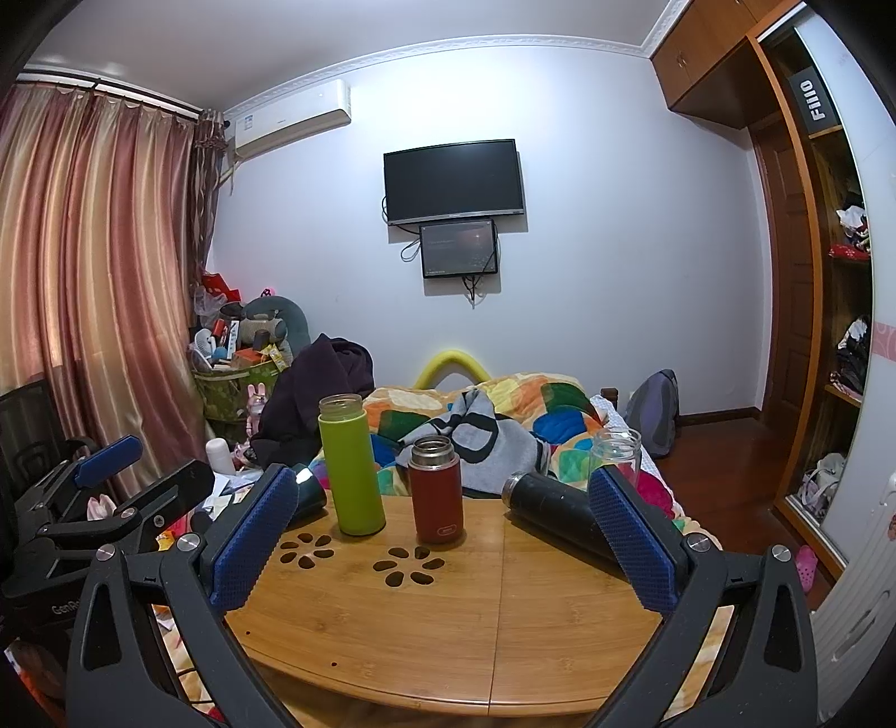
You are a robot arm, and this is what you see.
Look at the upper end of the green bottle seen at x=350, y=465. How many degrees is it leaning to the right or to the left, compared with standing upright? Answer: 1° right.
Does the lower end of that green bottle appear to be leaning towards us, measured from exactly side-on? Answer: No.
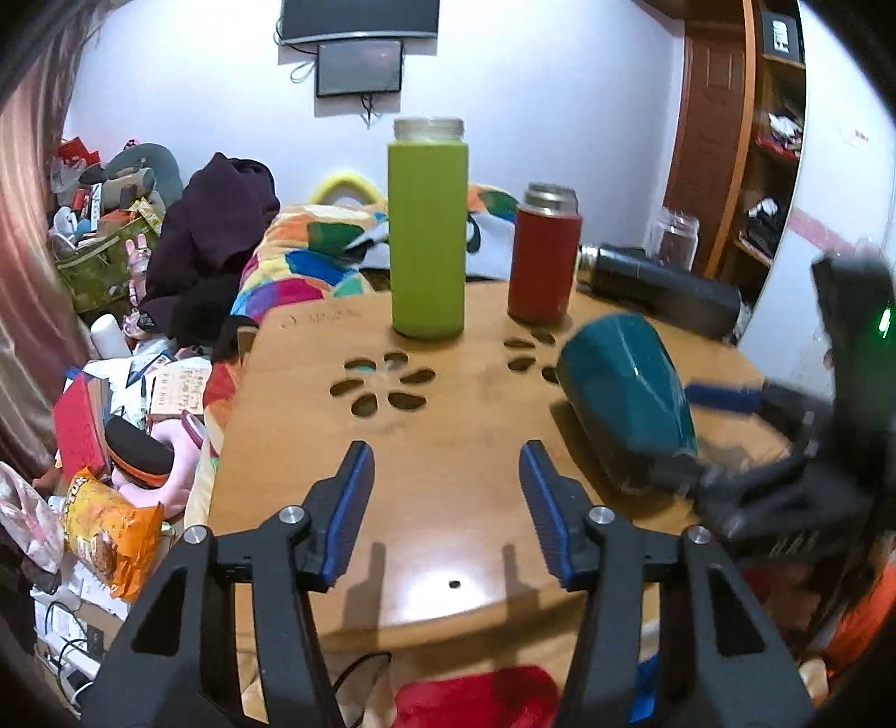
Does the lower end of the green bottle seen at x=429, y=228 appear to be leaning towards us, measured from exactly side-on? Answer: No.
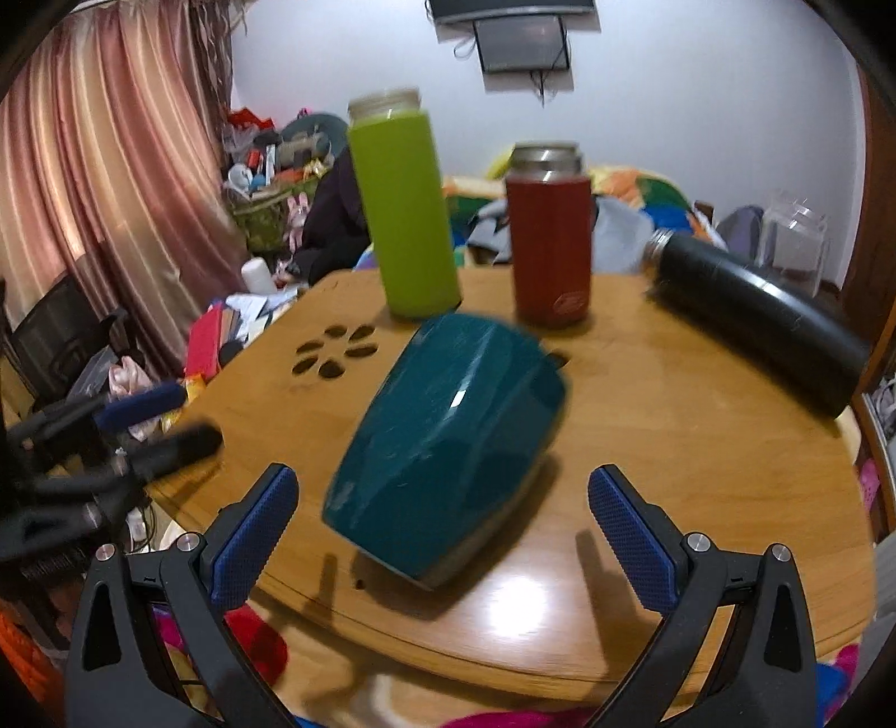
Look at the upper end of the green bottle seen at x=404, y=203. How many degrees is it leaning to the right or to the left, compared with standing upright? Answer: 0°.
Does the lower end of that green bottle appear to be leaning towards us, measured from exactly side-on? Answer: No.
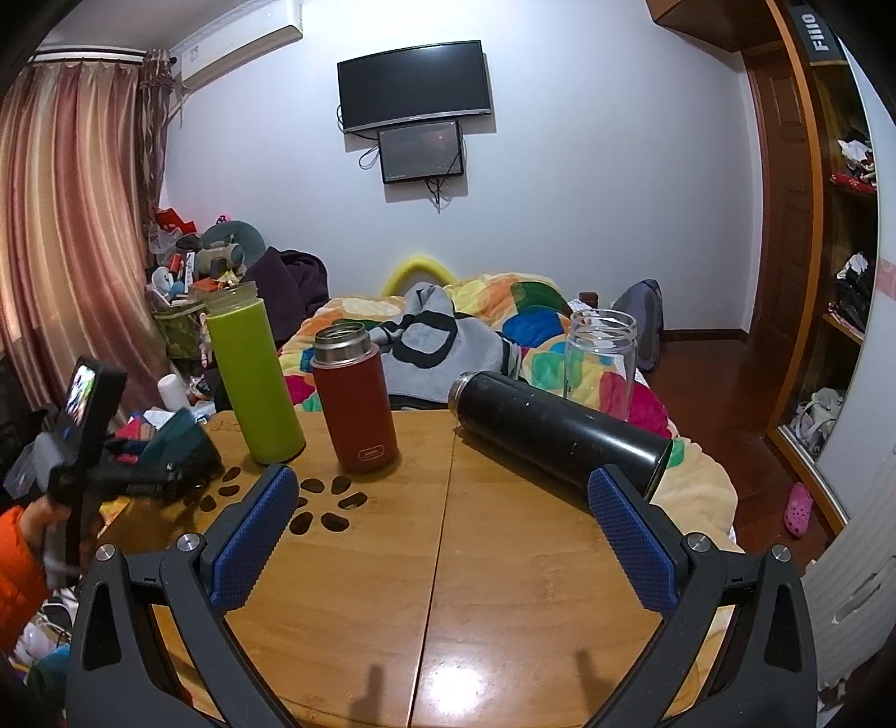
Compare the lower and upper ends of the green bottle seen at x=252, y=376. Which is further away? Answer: Lower.
